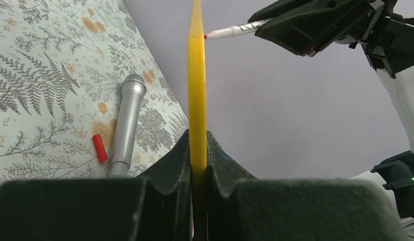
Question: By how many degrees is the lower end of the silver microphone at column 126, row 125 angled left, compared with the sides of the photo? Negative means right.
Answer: 9

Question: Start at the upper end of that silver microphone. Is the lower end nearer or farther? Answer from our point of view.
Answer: nearer

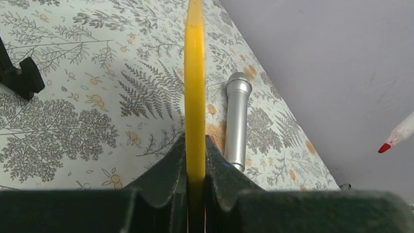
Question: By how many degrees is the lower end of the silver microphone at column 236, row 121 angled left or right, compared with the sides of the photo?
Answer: left by 2 deg

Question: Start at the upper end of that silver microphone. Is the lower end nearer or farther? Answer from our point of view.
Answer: nearer

